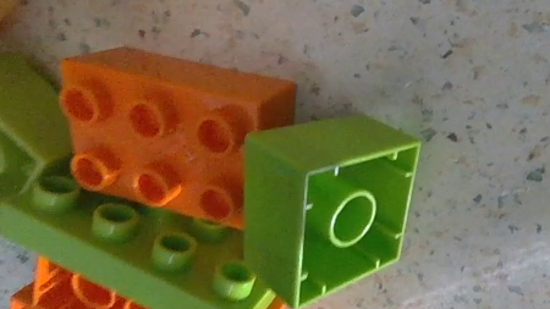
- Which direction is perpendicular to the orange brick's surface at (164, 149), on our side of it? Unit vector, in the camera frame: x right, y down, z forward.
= [-0.43, 0.29, -0.86]
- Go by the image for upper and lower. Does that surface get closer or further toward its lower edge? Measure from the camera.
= further
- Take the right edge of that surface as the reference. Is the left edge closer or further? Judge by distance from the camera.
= further
